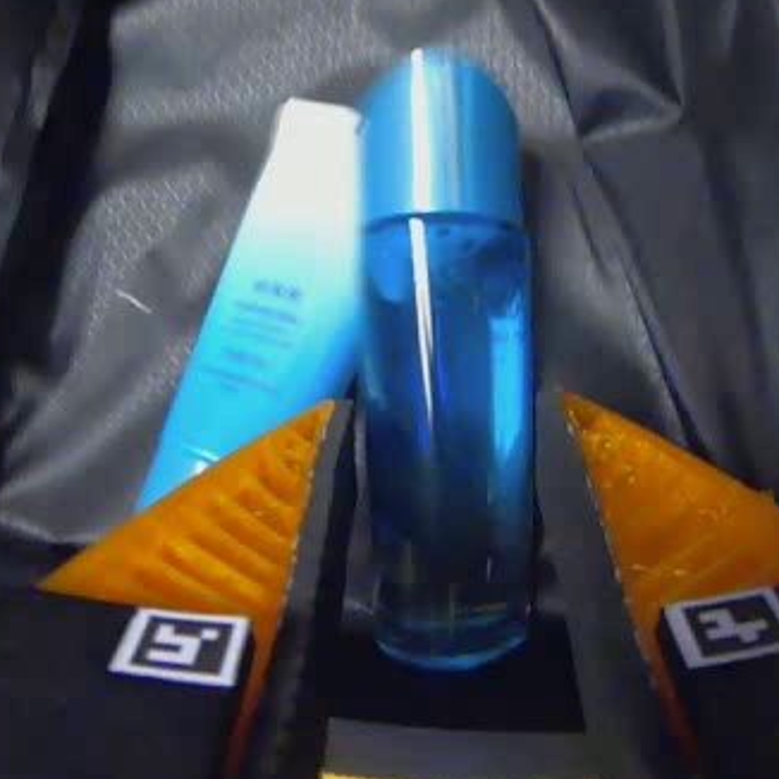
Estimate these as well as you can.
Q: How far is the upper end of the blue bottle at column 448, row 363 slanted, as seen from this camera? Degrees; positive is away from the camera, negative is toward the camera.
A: 0
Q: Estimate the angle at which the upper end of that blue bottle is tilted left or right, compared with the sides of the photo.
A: left by 2 deg
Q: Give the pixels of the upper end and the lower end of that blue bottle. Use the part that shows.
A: column 436, row 48 and column 458, row 672
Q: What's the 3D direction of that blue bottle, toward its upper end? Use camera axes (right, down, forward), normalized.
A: (-0.02, -1.00, -0.04)
